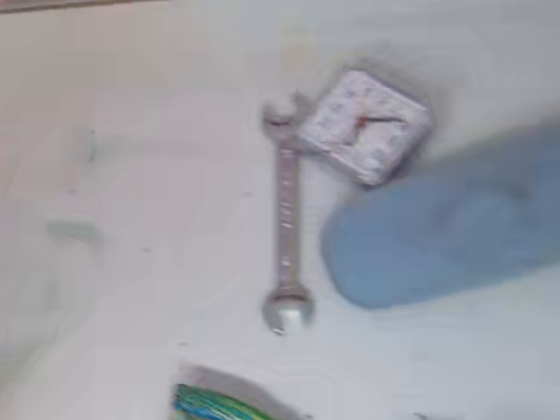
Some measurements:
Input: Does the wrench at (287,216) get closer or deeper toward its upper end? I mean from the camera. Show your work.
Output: Ends: upper (285,98); lower (290,335)
Axis, lower to upper (right, down, forward): x=-0.01, y=-0.88, z=0.48
Result: deeper
